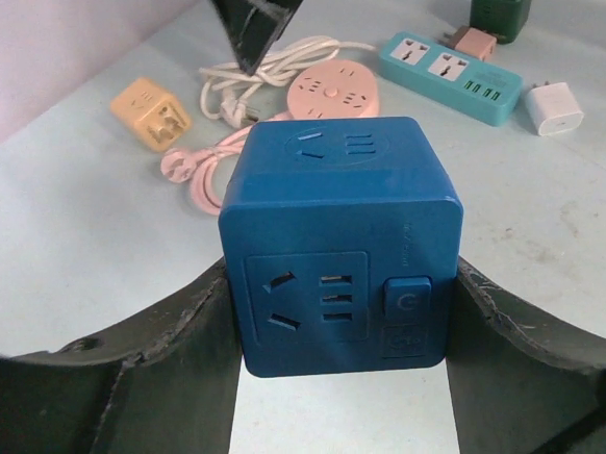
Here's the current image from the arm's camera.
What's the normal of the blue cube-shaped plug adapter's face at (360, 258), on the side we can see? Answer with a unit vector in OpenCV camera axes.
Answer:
(-0.04, 0.46, -0.89)
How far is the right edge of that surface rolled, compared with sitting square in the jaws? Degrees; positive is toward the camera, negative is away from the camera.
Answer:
-3
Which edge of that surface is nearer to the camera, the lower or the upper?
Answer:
The upper edge
